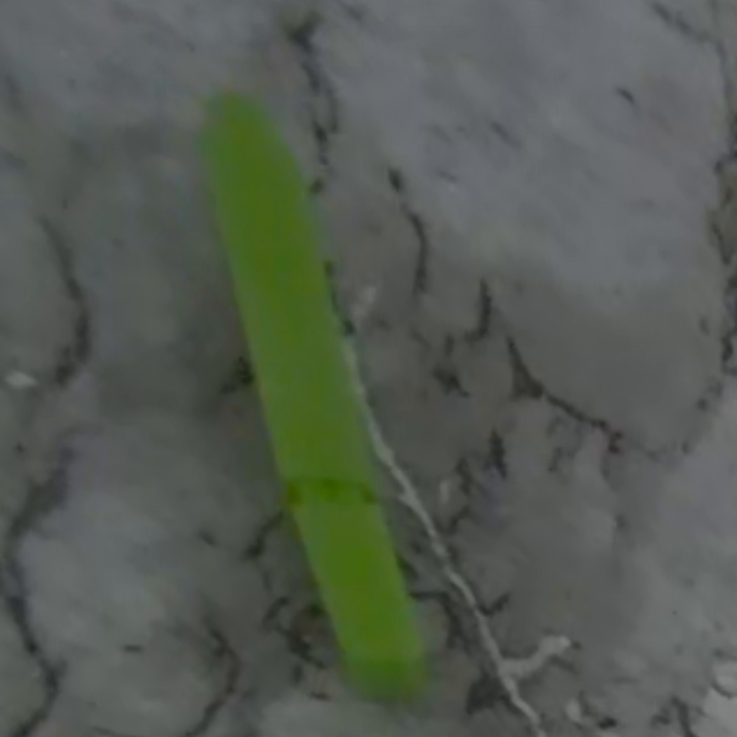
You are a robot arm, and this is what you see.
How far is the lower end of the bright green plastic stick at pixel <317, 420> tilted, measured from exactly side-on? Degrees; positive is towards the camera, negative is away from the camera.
24
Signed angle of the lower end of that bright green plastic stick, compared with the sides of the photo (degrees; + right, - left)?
15
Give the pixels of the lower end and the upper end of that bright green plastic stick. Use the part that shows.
<391, 703> and <231, 94>
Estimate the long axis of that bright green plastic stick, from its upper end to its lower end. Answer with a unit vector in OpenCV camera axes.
[0.07, 0.90, -0.42]
